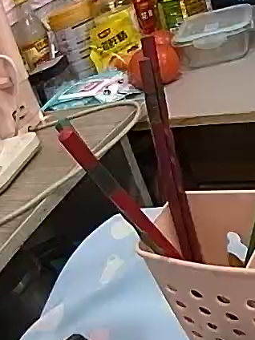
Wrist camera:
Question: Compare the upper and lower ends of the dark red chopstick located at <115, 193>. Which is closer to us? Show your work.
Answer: Ends: lower <176, 262>; upper <58, 122>
Axis, upper to lower (right, down, forward): [0.49, 0.61, 0.62]
Result: upper

